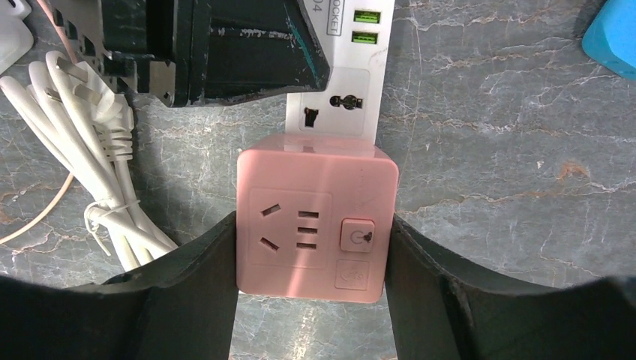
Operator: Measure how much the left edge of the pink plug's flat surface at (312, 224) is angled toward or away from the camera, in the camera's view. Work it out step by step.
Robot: Normal (right, down, forward): (-0.01, 0.21, -0.98)
Result: away from the camera by 2°
